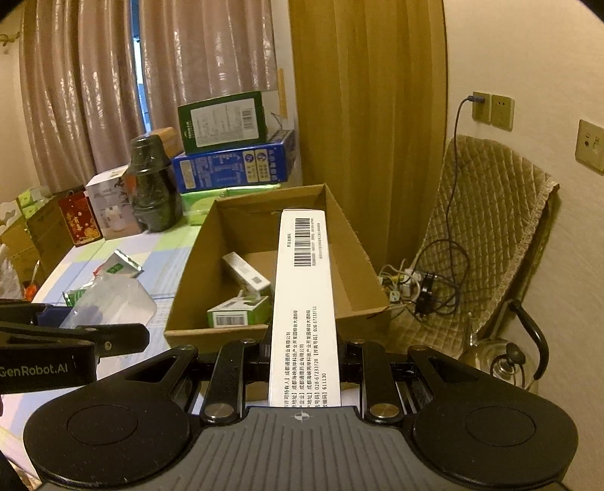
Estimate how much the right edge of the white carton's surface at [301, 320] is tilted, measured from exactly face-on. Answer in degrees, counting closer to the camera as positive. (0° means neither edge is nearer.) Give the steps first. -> Normal (right, down, forward): x=0.00, y=-0.74, z=-0.67
Result: 0
